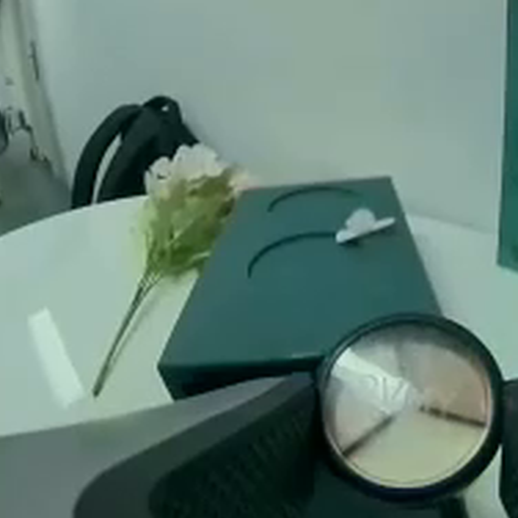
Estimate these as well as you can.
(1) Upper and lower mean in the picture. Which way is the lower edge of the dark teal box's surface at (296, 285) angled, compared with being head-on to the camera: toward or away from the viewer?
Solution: toward
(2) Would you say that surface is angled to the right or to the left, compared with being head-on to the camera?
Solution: left
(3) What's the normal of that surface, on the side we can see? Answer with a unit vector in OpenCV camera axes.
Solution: (-0.19, -0.85, -0.49)
